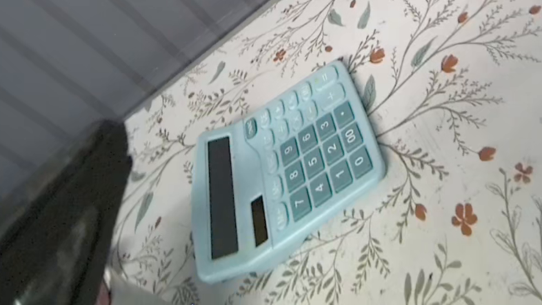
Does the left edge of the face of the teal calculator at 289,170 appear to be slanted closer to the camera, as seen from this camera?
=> no
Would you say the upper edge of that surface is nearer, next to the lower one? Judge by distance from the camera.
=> no
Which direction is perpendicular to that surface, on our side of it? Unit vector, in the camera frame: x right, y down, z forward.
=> [-0.49, -0.50, -0.71]
